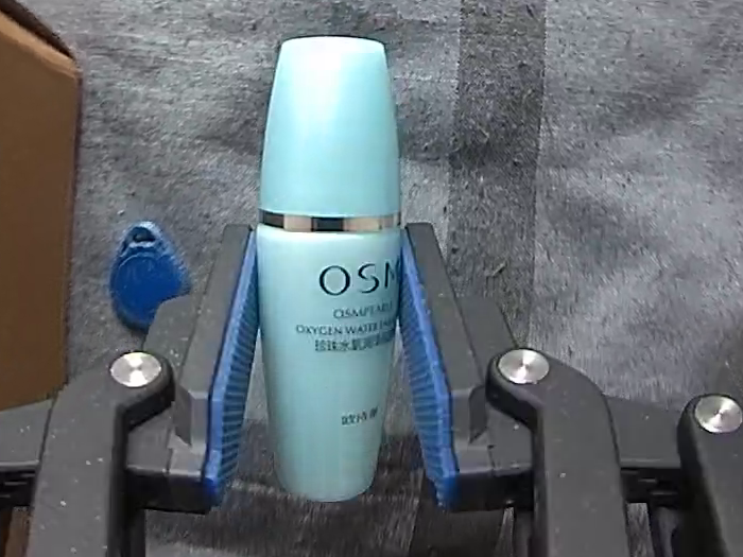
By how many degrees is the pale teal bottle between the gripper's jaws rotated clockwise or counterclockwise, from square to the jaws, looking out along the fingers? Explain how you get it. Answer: Ends: upper (333, 37); lower (325, 500)
Axis, lower to upper (right, down, forward): [0.02, -0.98, -0.20]
Fingers: [-0.06, -0.54, 0.84]
Result: clockwise by 1 degree
